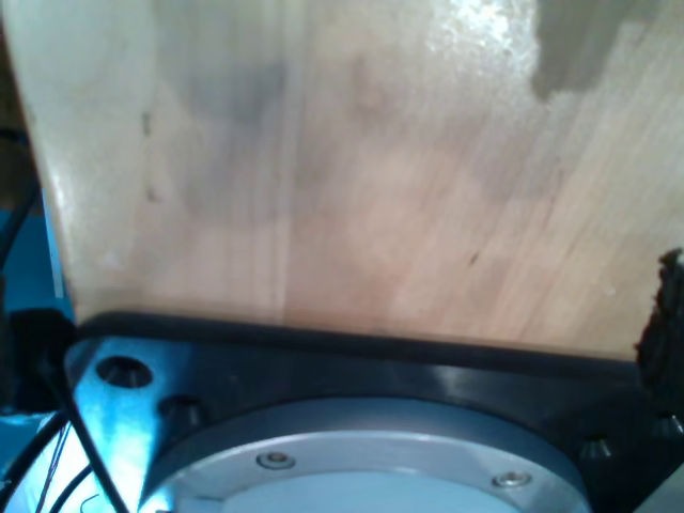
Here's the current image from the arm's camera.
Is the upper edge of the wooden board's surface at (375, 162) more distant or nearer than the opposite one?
nearer

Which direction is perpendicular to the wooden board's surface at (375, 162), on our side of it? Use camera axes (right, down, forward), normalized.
x=-0.02, y=0.69, z=-0.72

